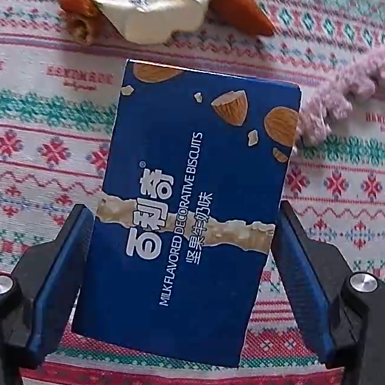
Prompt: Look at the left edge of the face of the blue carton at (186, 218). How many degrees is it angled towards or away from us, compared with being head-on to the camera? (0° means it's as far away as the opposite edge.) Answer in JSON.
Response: {"direction": "away", "degrees": 3}

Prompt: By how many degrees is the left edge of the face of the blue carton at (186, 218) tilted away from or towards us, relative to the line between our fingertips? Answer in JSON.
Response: {"direction": "away", "degrees": 5}

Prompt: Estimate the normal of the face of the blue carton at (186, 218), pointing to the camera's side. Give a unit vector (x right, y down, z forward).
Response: x=-0.04, y=0.05, z=-1.00

